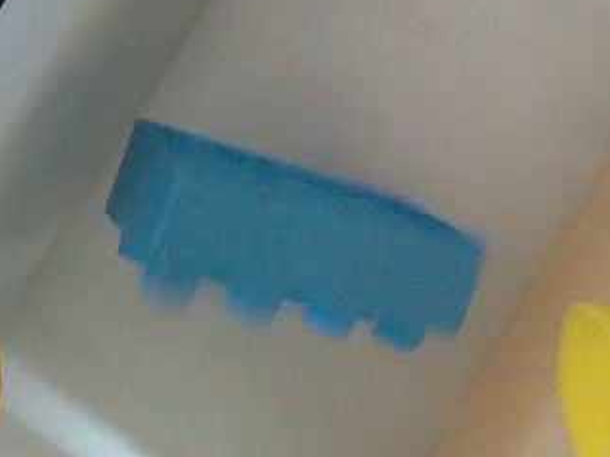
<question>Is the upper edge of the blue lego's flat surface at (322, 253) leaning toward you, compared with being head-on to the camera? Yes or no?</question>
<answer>Yes.</answer>
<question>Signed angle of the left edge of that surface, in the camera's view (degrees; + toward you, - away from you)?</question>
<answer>13</answer>
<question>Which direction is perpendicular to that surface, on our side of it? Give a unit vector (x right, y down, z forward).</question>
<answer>x=0.20, y=0.21, z=-0.96</answer>
